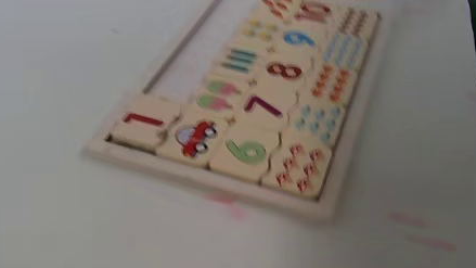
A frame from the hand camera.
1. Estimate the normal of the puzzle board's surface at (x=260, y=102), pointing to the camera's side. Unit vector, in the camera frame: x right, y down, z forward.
[0.04, -0.76, -0.64]
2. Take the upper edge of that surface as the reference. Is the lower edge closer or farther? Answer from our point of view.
Closer.
